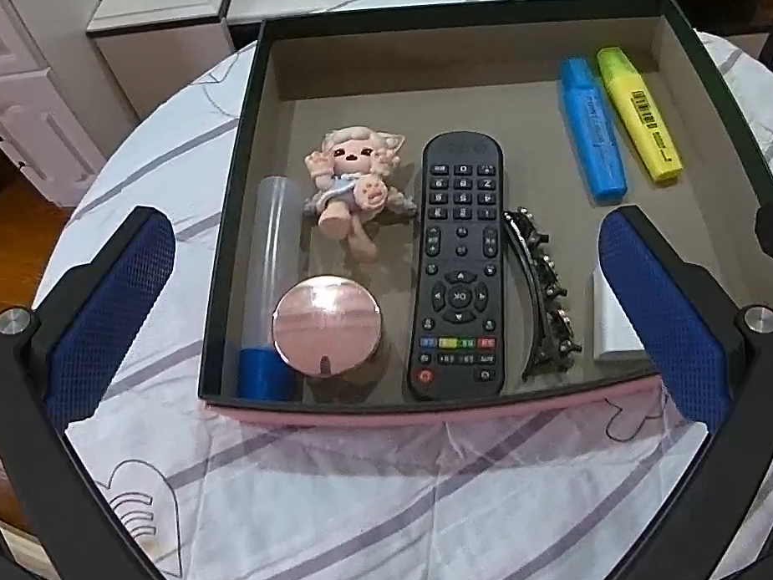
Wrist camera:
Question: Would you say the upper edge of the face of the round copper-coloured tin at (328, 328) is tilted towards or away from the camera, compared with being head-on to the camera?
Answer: Away.

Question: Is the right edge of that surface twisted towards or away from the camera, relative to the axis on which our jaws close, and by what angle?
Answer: 6° towards.

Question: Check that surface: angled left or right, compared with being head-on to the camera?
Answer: Left.

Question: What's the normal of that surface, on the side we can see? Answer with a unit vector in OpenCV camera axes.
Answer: (-0.08, -0.32, -0.95)

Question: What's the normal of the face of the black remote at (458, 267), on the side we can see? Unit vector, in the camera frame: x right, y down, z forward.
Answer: (-0.12, -0.29, -0.95)

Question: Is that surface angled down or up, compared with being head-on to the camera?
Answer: Up.

